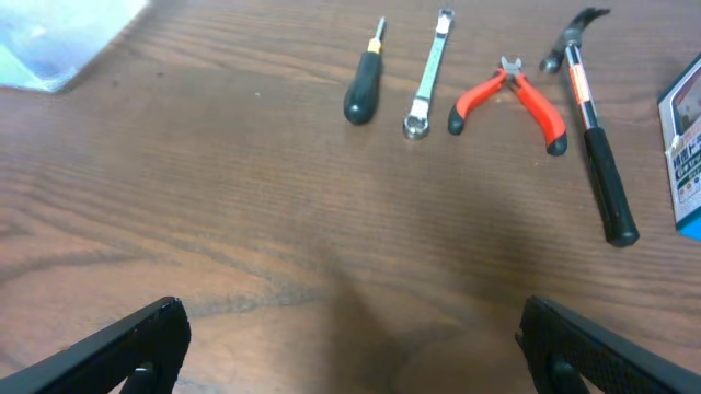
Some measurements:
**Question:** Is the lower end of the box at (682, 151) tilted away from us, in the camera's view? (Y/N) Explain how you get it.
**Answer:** Ends: lower (690, 240); upper (674, 61)
Axis, upper to lower (right, down, forward): [-0.34, 0.83, -0.44]
Result: N

